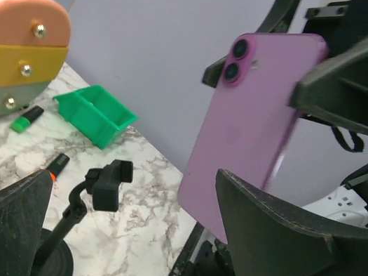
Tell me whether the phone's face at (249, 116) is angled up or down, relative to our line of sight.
up
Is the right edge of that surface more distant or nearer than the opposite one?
nearer
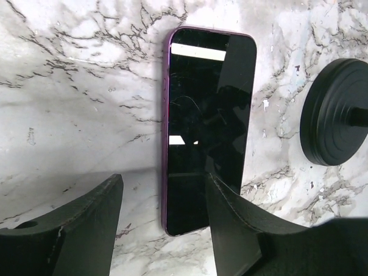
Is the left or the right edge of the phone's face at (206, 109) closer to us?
the left edge
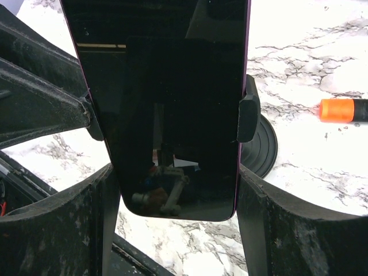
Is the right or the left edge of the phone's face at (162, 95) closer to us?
the right edge
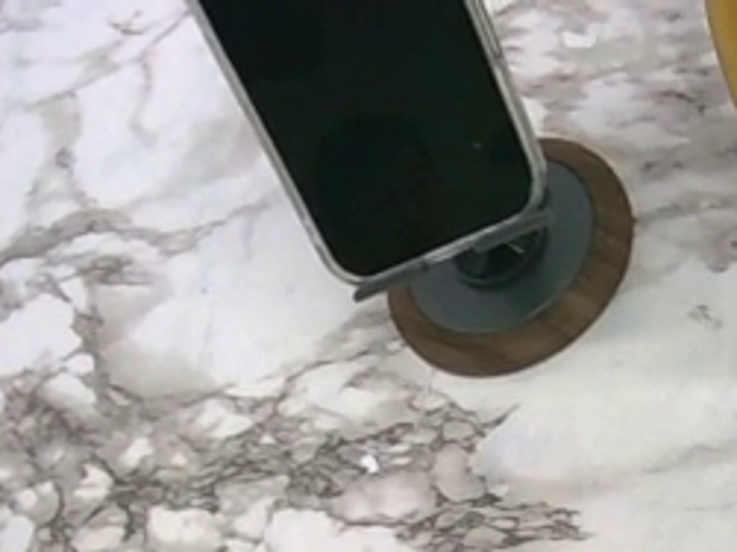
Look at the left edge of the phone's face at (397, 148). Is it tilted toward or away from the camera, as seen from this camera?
away from the camera
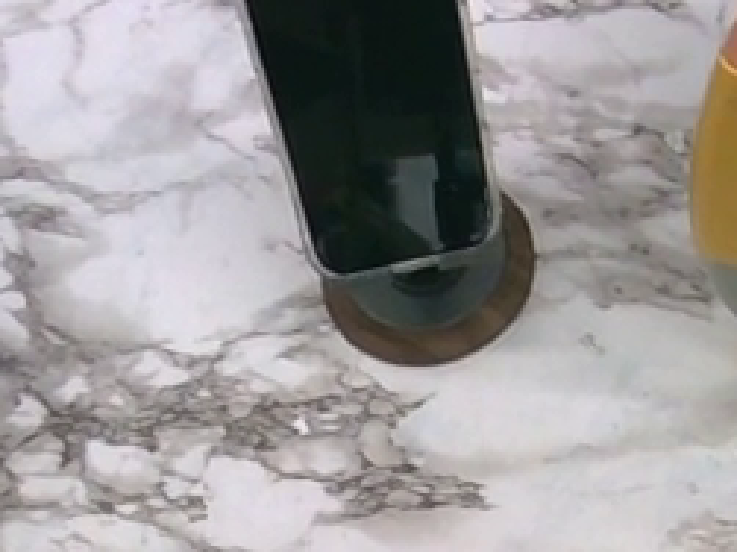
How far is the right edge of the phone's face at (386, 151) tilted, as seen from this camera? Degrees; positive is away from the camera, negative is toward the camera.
-1
